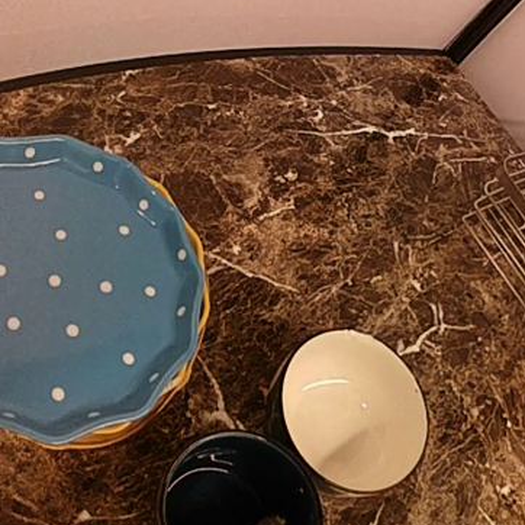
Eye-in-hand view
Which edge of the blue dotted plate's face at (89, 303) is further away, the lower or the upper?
The upper edge

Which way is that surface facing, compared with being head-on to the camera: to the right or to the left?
To the right

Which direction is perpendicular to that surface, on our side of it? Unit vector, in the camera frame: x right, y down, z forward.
[0.44, -0.51, -0.74]

